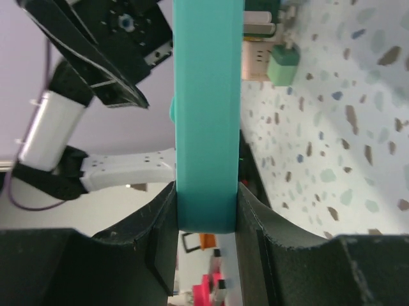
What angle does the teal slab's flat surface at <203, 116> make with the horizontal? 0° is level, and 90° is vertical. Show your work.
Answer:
Normal (right, down, forward): (-0.01, 0.14, -0.99)
Up: (-0.99, 0.01, -0.14)
Result: 81°
